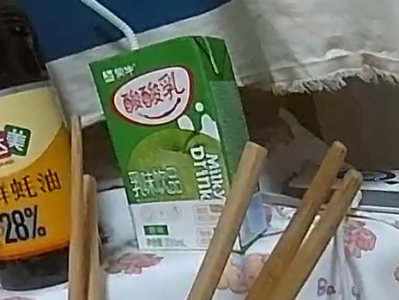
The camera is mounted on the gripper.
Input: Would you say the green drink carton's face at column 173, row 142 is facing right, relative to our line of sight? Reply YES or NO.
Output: NO
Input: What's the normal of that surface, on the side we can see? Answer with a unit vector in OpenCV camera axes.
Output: (-0.43, 0.14, -0.89)
